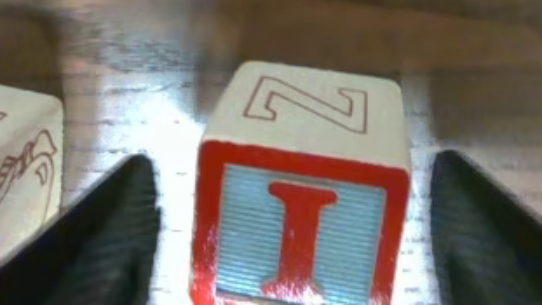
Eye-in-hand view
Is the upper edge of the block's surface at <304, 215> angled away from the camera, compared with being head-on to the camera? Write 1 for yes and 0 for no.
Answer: 0
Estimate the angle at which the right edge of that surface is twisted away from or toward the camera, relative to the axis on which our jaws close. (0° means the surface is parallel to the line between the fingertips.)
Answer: toward the camera by 6°
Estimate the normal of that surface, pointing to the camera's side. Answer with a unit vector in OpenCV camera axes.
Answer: x=-0.14, y=0.46, z=-0.88
